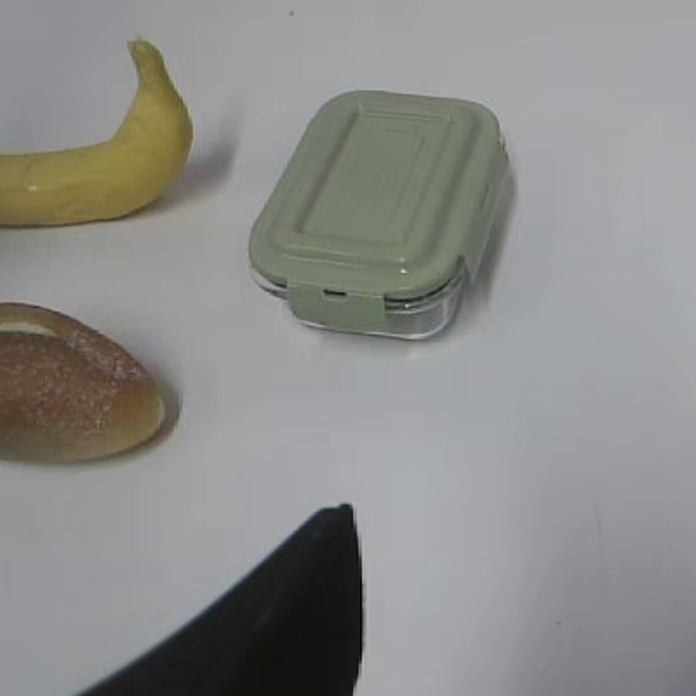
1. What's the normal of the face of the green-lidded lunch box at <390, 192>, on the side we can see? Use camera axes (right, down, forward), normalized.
(-0.19, -0.60, -0.78)
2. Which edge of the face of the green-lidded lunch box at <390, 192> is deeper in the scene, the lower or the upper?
upper
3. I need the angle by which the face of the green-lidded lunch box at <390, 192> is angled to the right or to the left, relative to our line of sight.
11 degrees left
